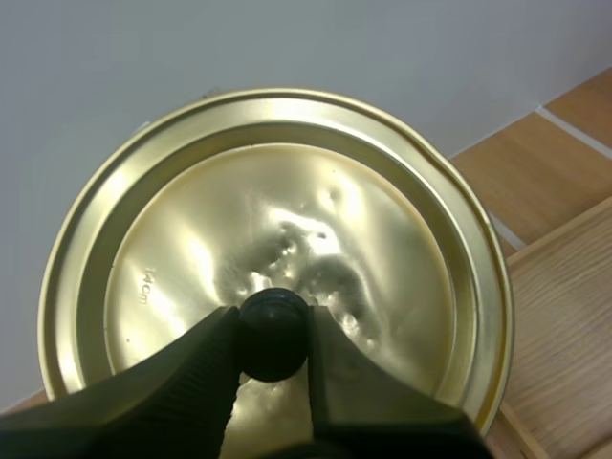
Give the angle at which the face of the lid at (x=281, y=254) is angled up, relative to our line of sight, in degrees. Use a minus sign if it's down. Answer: 1
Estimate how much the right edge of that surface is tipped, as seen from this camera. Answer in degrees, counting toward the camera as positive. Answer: 5
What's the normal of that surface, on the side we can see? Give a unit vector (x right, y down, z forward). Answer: (-0.02, -0.08, -1.00)
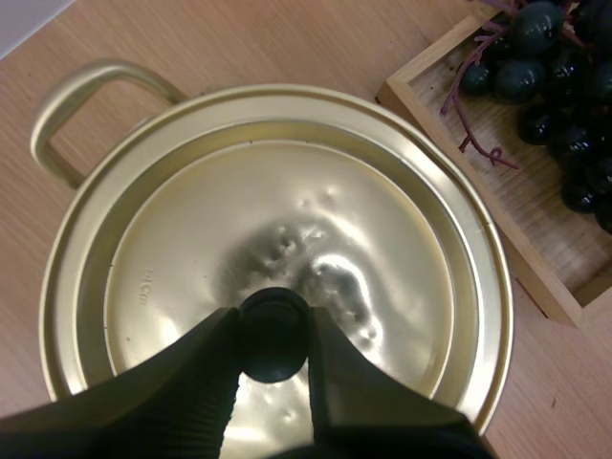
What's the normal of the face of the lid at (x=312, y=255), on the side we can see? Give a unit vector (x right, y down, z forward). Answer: (-0.01, 0.04, -1.00)
